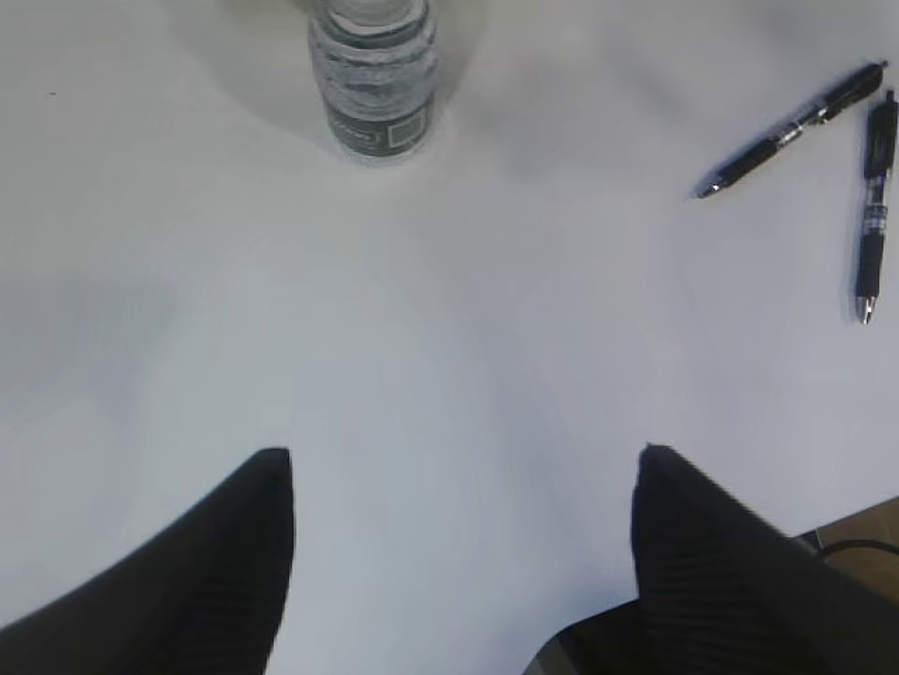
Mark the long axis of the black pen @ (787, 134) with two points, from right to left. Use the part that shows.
(888, 64) and (697, 196)
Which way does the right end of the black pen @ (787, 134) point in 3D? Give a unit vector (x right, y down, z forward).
(0.82, -0.57, 0.08)
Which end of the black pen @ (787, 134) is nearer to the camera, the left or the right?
The left end.
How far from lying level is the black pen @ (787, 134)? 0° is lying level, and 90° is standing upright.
0 deg.
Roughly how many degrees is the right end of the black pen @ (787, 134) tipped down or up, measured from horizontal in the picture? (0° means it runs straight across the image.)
35 deg up.
